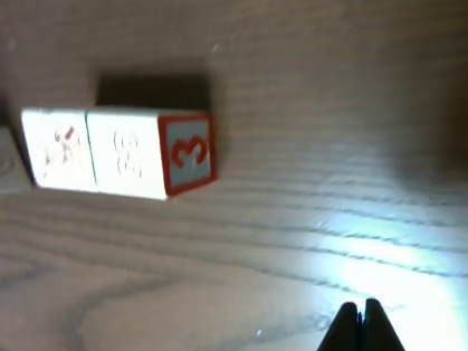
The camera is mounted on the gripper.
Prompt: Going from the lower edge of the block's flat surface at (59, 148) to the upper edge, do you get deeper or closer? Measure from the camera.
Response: Closer

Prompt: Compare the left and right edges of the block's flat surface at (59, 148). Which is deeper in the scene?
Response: Left

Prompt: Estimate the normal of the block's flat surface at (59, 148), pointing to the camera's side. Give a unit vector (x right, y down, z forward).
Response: [-0.53, 0.19, -0.83]

